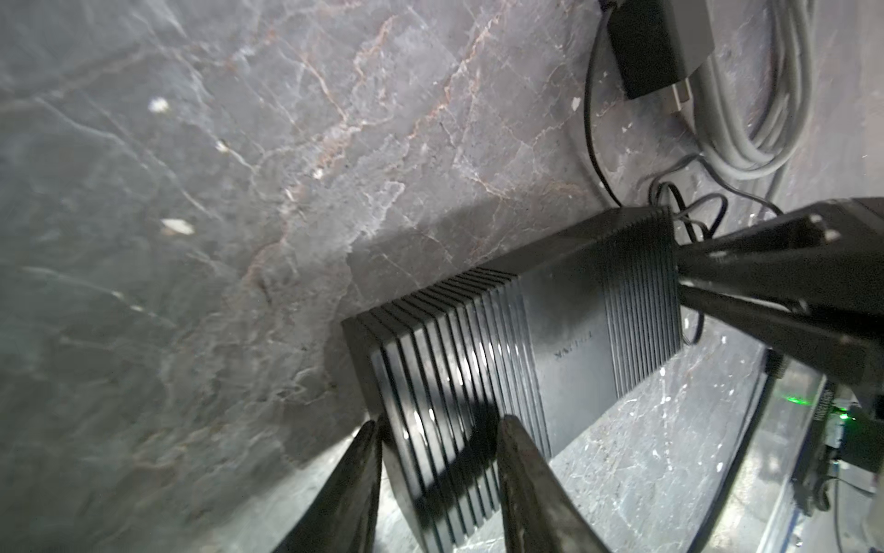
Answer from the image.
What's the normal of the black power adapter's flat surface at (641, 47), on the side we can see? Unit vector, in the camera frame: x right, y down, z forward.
(-0.74, 0.61, -0.28)

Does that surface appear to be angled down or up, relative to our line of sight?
Down

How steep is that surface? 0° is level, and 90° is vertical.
88°

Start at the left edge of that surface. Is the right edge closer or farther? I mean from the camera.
Closer

